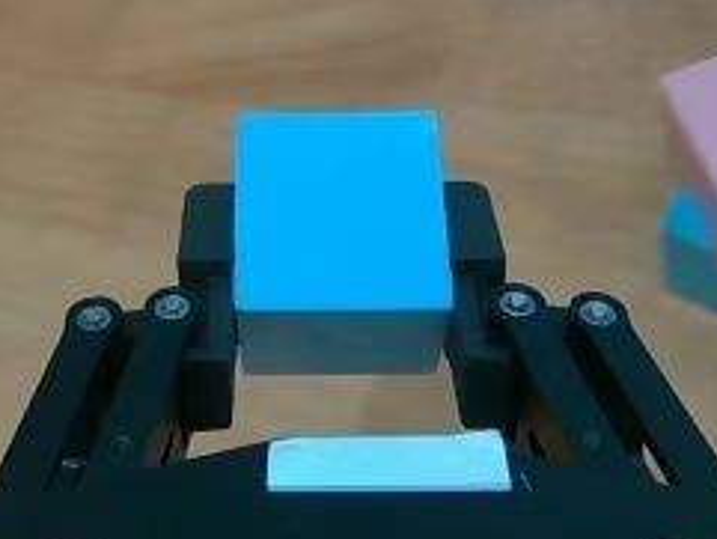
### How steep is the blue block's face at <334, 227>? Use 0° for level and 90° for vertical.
15 degrees

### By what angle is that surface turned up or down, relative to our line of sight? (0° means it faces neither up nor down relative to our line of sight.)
24 degrees up

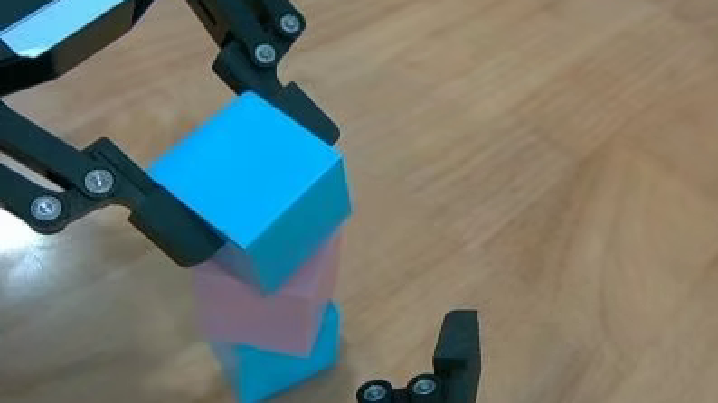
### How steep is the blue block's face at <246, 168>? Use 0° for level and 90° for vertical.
17 degrees

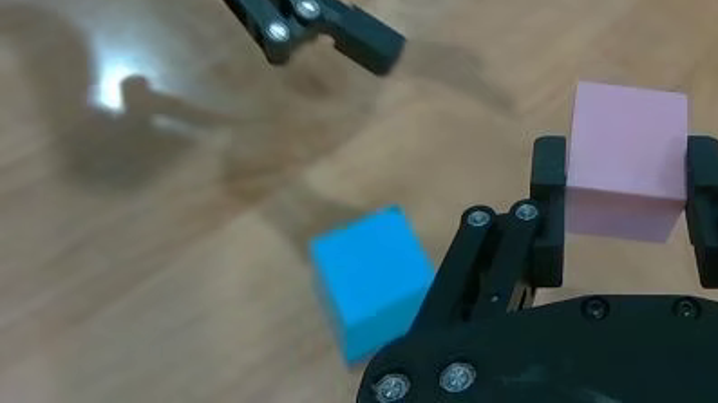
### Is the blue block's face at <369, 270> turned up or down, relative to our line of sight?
Up

